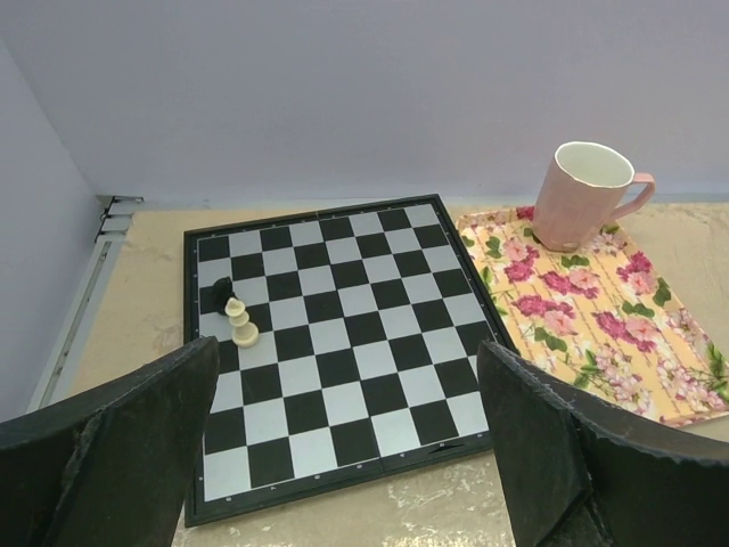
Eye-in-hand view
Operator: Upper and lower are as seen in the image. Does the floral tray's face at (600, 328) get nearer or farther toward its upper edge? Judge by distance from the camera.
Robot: Farther
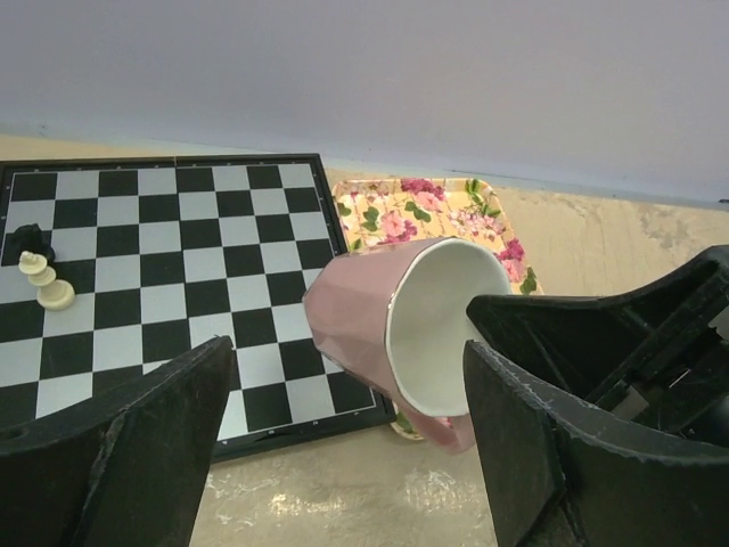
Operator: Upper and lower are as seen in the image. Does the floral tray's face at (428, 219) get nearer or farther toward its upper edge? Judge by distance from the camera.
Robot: Farther
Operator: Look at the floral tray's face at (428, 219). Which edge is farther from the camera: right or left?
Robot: Right
